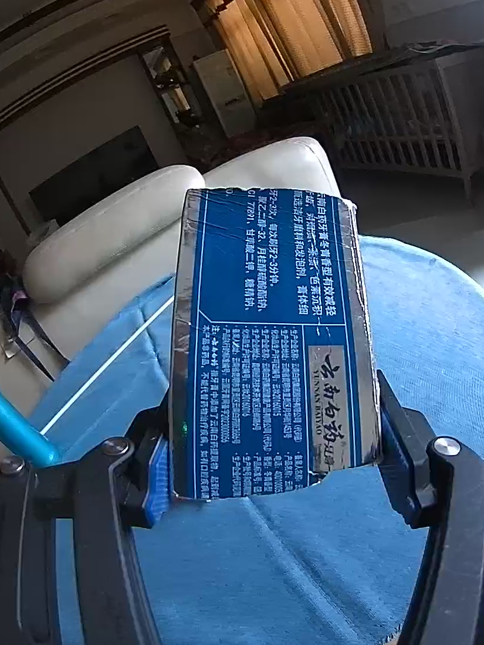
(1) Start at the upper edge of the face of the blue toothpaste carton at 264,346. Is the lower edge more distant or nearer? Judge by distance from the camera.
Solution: Nearer.
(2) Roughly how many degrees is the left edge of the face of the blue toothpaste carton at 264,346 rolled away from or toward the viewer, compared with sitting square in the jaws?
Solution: Toward by 7°.
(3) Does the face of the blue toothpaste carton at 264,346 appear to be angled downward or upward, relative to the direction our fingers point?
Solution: Up.
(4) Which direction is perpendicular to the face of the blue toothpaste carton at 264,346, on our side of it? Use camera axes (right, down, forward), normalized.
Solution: (0.04, -0.26, -0.96)
